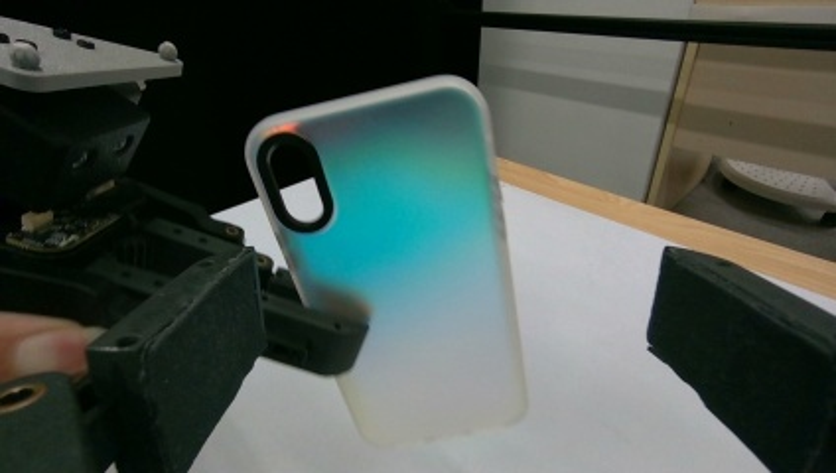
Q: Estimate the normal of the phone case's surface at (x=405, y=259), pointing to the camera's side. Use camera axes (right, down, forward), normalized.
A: (0.02, 0.45, -0.89)
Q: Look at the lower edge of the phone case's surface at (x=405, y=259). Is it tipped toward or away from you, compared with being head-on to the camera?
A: away from me
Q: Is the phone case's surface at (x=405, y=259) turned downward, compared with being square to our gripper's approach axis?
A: yes
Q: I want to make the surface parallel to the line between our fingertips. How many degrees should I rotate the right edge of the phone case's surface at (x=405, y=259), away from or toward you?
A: turn it 1 degree toward me
